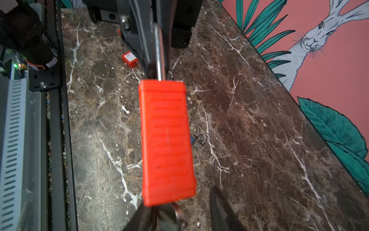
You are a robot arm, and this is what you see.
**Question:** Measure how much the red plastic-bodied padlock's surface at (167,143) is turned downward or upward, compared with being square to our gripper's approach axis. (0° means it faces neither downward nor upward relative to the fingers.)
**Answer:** up by 41 degrees

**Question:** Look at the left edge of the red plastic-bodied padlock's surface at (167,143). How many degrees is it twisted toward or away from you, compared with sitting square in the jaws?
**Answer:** toward by 15 degrees

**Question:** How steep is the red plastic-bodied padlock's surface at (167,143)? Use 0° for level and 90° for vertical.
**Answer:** 13 degrees

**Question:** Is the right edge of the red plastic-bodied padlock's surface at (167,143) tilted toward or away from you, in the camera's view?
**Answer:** away

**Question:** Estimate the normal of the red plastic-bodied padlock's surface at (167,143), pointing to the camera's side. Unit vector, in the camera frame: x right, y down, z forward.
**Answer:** x=0.28, y=-0.26, z=-0.92

